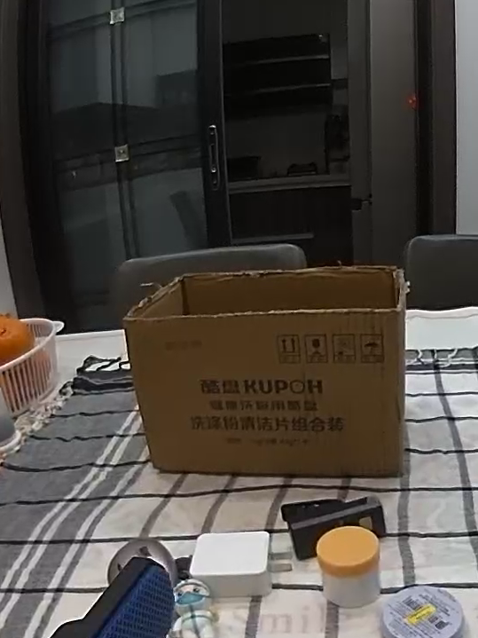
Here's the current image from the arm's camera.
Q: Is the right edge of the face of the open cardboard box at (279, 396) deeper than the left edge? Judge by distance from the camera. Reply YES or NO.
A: NO
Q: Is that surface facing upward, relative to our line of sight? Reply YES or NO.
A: NO
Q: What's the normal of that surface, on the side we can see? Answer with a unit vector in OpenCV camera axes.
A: [-0.28, 0.34, -0.90]
